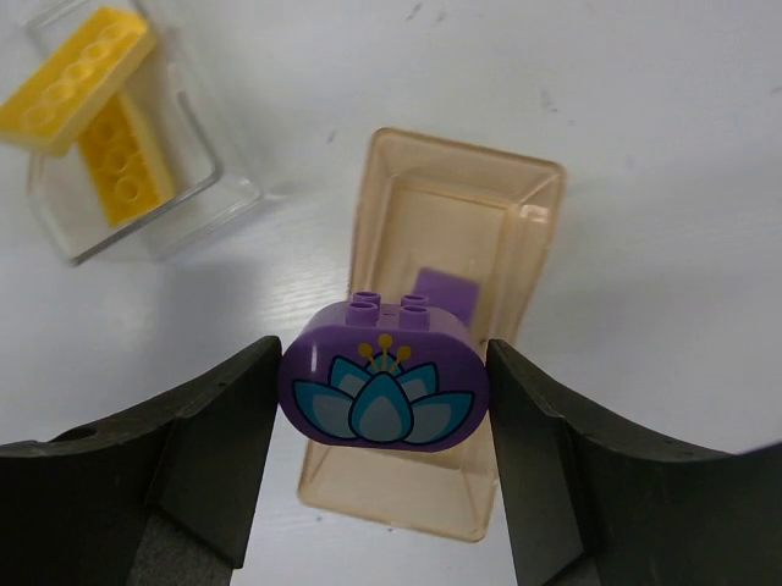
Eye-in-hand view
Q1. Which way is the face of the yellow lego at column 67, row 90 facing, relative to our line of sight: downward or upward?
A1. up

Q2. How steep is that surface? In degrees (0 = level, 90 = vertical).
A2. 30°

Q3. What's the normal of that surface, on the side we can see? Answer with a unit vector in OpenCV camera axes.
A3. [0.19, -0.42, -0.89]

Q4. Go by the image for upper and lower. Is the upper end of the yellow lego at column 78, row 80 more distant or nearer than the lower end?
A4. more distant

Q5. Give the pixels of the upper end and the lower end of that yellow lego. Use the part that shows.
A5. column 135, row 13 and column 19, row 150

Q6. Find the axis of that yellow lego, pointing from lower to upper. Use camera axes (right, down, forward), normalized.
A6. [0.24, -0.86, 0.46]

